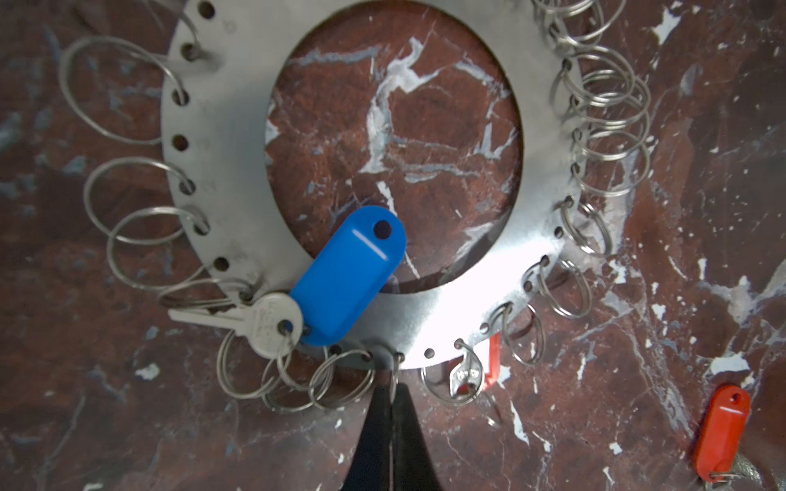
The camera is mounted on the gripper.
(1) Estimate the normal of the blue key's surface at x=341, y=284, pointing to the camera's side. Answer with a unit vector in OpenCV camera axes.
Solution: x=0.08, y=0.12, z=-0.99
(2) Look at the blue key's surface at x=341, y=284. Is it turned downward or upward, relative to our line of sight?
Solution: down
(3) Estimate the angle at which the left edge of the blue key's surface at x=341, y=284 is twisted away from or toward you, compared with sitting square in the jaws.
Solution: 4 degrees toward
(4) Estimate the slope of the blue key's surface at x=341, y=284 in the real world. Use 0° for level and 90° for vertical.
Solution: 7 degrees
